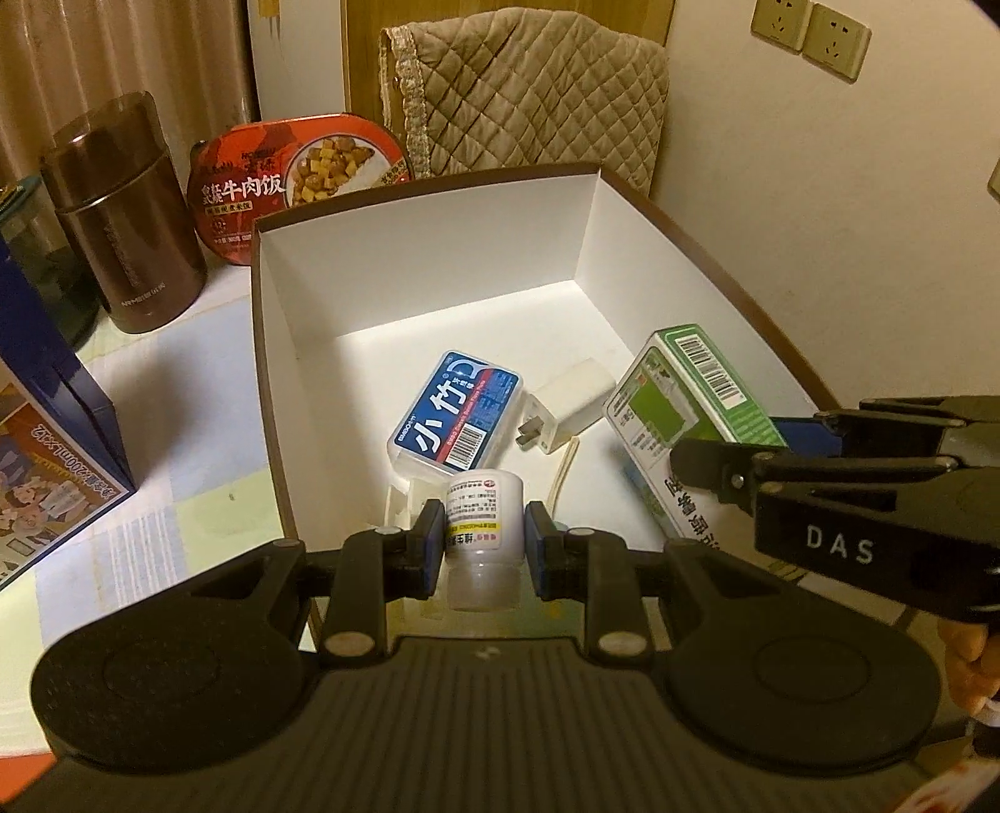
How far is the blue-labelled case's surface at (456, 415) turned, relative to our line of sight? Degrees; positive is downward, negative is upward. -32
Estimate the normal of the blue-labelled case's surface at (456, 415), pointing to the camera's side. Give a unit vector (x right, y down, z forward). x=0.11, y=-0.55, z=-0.83
